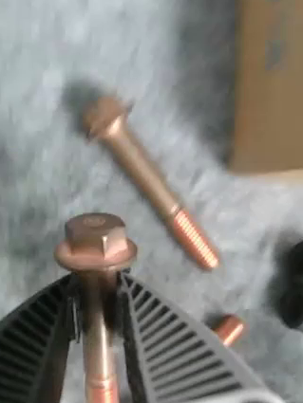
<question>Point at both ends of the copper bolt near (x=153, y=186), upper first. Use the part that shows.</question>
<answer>(x=92, y=103) and (x=214, y=267)</answer>
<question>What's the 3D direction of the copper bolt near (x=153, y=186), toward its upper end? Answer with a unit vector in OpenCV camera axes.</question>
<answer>(-0.58, -0.77, -0.26)</answer>
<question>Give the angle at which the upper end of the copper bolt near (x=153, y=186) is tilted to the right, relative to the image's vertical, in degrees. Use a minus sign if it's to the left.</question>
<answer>-37</answer>
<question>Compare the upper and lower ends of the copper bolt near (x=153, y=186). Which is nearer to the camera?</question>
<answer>The upper end.</answer>
